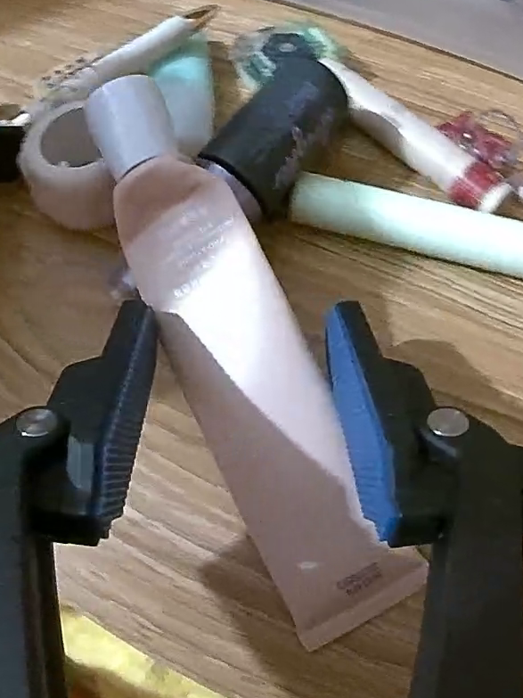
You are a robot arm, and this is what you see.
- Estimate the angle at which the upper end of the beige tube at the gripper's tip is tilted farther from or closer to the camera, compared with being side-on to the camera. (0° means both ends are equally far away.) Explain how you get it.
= Ends: upper column 118, row 79; lower column 364, row 627
Axis, lower to upper (right, down, forward): (-0.41, -0.91, 0.11)
Result: 9 degrees farther from the camera
